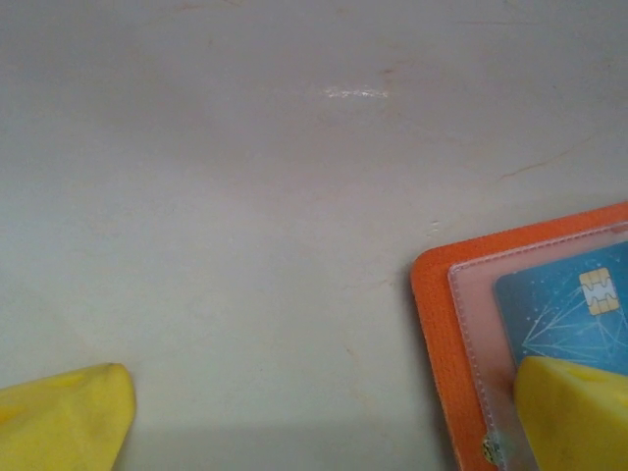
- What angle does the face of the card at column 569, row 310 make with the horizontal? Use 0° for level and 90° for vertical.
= 8°.
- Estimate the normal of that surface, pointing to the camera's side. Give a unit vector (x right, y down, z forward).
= x=-0.02, y=-0.14, z=-0.99
